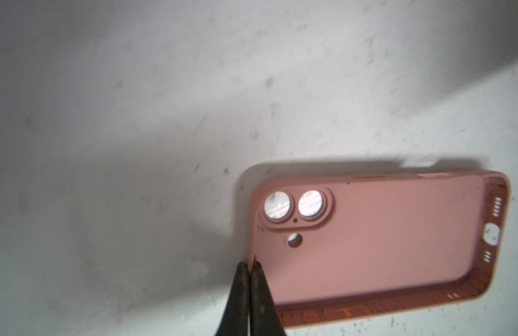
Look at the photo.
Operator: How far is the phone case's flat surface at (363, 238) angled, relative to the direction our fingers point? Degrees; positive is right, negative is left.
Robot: 8
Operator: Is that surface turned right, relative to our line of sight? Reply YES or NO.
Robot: YES
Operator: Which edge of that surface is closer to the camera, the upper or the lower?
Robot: Upper.
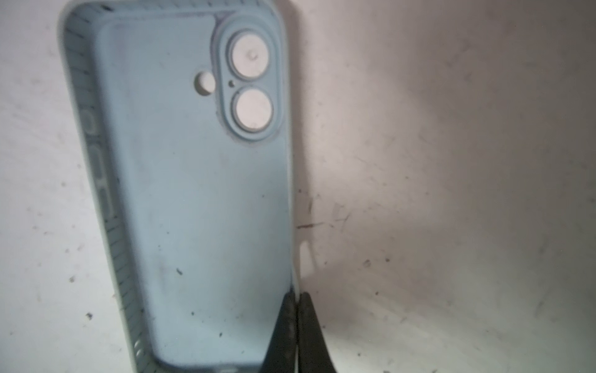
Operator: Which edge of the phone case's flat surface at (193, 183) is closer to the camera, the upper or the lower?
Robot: Upper.
